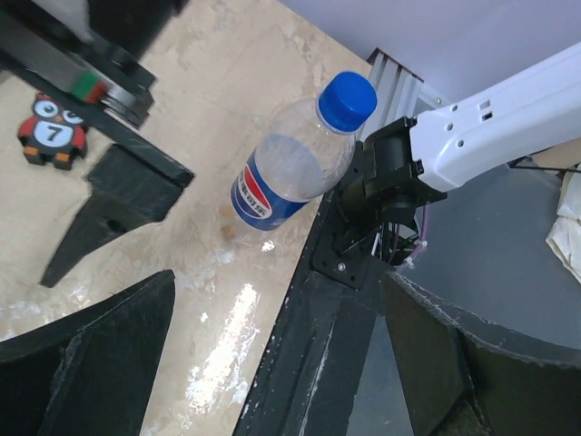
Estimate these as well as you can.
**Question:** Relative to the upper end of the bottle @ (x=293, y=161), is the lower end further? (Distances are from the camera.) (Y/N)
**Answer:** Y

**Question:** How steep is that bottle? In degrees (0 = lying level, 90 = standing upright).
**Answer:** 82°.

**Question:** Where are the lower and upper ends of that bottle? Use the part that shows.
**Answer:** (x=226, y=239) and (x=365, y=78)

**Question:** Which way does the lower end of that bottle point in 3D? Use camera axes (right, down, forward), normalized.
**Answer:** [-0.45, 0.40, 0.80]

